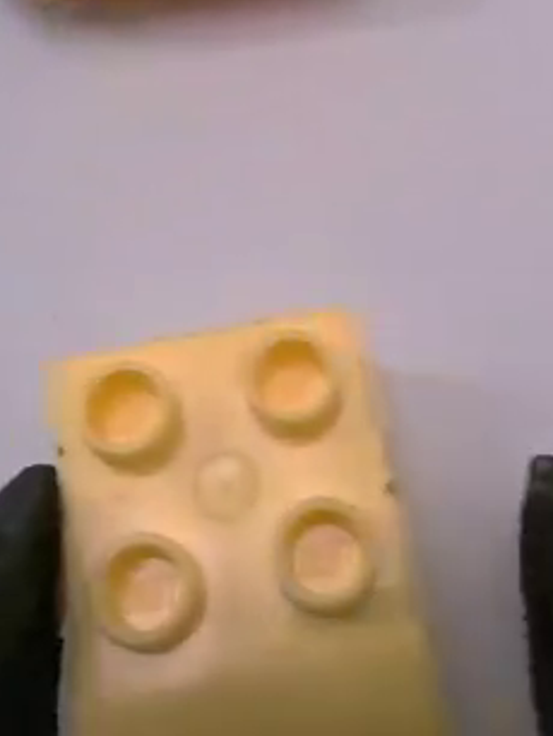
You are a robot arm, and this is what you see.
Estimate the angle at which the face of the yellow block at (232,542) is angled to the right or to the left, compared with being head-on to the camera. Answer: left by 6°
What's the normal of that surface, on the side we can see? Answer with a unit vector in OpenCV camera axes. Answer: x=-0.06, y=-0.26, z=-0.96
